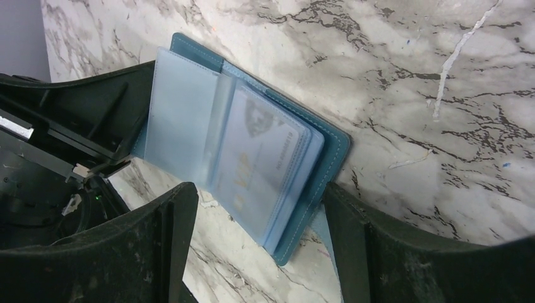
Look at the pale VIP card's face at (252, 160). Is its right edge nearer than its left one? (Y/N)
Y
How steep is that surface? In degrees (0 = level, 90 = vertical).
1 deg.
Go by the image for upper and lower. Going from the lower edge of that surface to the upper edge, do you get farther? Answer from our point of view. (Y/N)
N
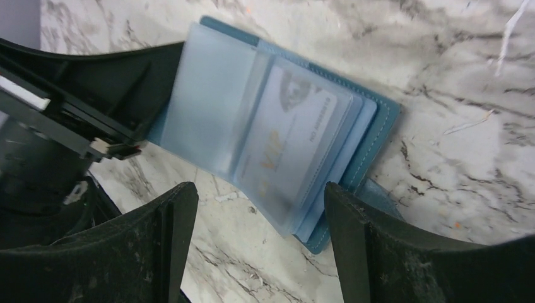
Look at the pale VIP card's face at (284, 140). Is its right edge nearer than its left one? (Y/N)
Y
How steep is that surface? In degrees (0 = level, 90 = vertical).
1 deg.
